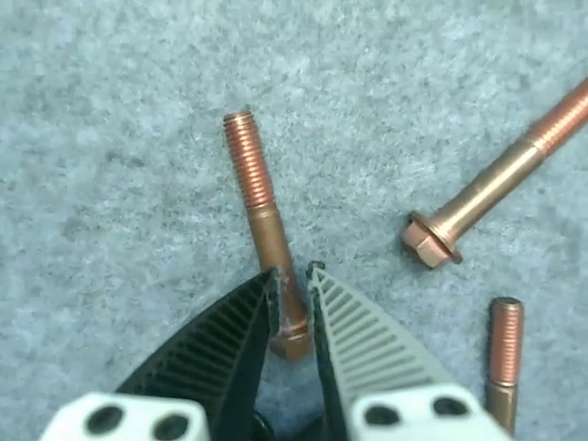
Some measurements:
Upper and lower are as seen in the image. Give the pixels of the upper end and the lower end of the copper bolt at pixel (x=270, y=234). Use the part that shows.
(x=234, y=113) and (x=307, y=357)
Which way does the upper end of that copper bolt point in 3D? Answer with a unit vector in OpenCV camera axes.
x=-0.27, y=-0.94, z=-0.18
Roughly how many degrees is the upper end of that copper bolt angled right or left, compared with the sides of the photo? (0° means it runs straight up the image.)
left by 17 degrees
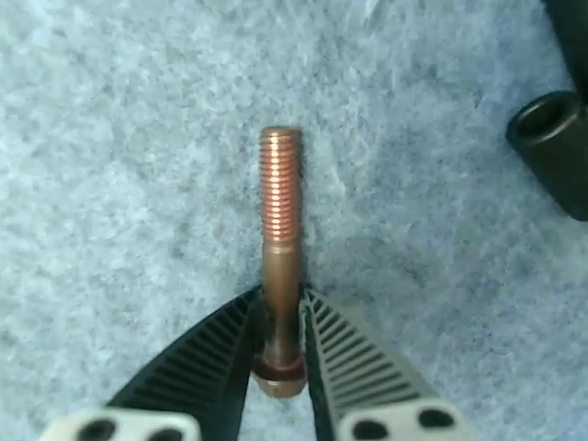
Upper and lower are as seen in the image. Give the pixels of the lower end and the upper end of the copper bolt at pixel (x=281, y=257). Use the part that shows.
(x=283, y=397) and (x=279, y=127)
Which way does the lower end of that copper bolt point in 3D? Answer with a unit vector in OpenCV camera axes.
x=0.00, y=0.95, z=0.32
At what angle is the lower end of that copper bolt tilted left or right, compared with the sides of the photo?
right by 1 degree
